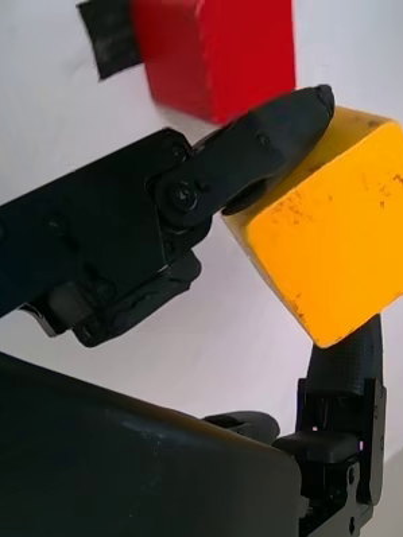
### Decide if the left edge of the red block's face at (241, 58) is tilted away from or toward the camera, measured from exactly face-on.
toward the camera

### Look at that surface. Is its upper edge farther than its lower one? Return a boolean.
false

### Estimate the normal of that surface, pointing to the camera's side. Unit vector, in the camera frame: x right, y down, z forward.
x=0.56, y=0.41, z=-0.72

